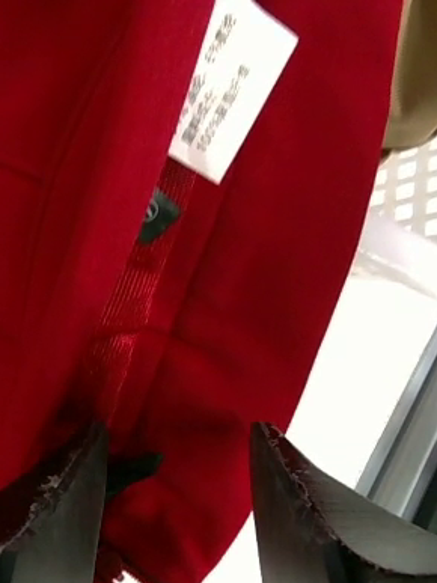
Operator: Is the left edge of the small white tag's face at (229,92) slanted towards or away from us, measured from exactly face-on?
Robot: towards us
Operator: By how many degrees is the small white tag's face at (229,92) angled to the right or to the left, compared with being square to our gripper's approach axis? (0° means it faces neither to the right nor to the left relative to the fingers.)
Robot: 18 deg to the right
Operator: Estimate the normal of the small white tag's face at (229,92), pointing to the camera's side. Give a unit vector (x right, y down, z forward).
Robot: x=0.35, y=0.36, z=-0.86
